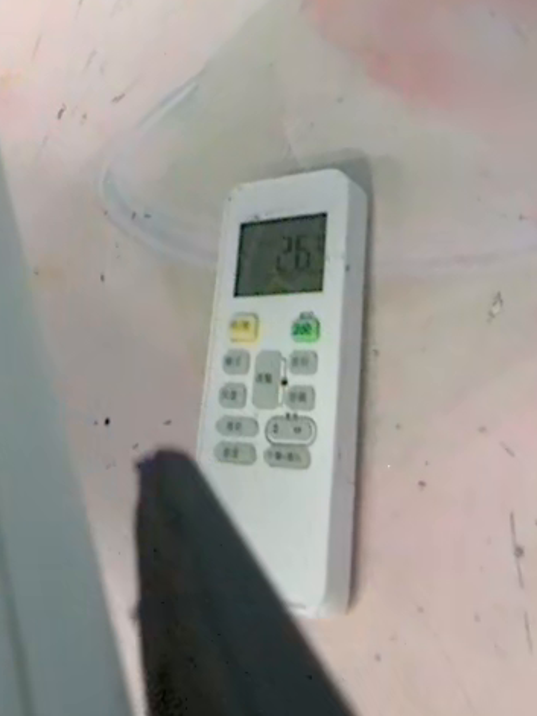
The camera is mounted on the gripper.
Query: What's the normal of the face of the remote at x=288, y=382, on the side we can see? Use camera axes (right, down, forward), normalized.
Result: [-0.59, -0.31, -0.74]
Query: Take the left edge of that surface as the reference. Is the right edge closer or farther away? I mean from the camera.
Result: closer
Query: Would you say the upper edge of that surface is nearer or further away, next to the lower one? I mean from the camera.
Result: further away
